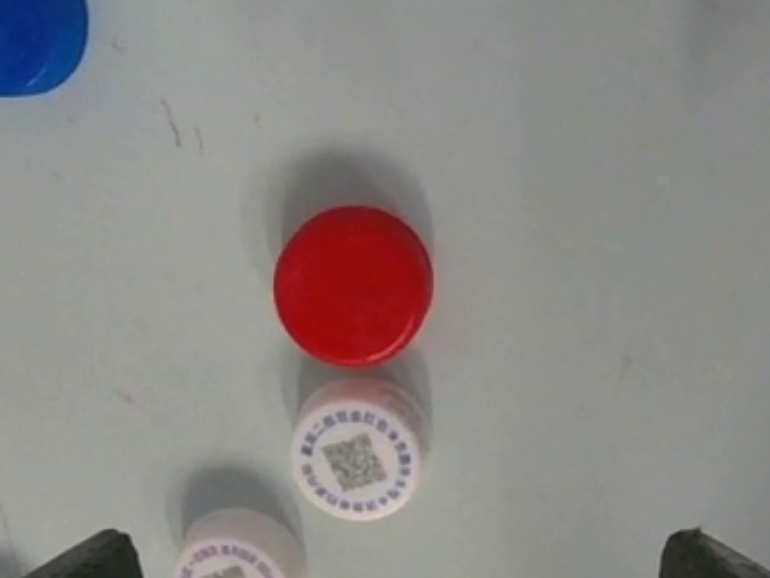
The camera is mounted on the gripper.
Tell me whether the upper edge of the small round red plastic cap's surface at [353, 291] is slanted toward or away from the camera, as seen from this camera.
Toward the camera.
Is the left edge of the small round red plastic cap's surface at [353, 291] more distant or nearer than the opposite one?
More distant.
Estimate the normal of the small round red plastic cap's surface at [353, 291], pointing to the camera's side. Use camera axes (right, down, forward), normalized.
[-0.11, 0.15, -0.98]
